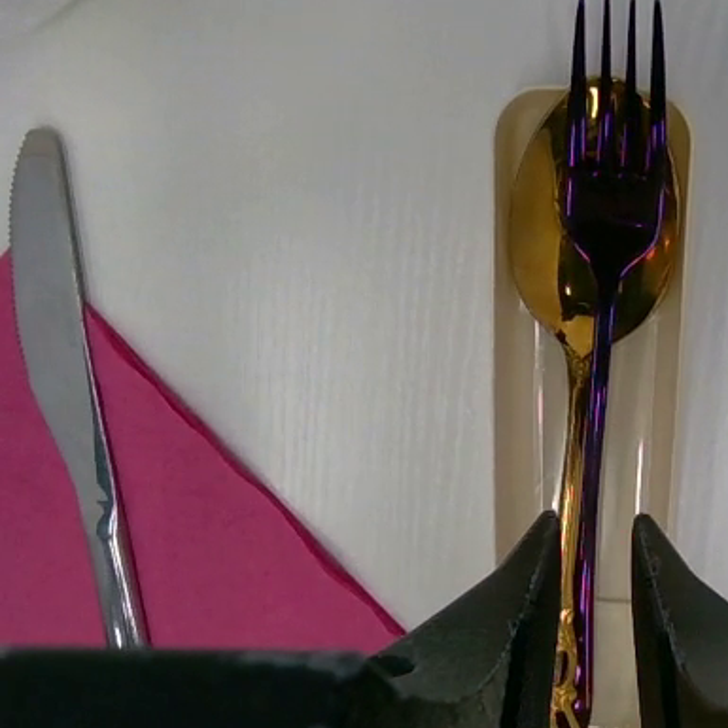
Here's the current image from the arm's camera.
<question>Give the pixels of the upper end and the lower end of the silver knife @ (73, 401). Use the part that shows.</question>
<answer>(12, 126) and (128, 649)</answer>
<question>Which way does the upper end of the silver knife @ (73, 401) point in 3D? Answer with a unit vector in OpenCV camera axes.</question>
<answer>x=-0.07, y=-0.98, z=-0.20</answer>
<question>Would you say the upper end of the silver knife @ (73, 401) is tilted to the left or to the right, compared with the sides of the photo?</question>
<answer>Left</answer>
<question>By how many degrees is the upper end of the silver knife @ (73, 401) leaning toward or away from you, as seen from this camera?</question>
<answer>13° toward</answer>
